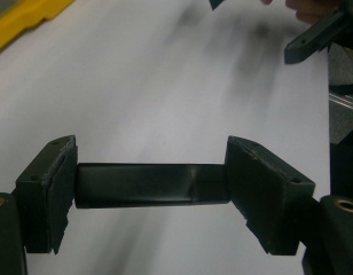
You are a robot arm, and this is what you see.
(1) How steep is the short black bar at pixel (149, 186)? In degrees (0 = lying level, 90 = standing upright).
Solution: 4 degrees.
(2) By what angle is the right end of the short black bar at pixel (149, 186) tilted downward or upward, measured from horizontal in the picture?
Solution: 1 degree upward.
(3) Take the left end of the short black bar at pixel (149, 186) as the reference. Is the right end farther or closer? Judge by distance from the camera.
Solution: Farther.
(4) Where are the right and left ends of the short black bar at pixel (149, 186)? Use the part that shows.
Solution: (227, 185) and (75, 186)
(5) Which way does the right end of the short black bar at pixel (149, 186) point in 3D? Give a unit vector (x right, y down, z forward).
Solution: x=0.97, y=0.00, z=0.25
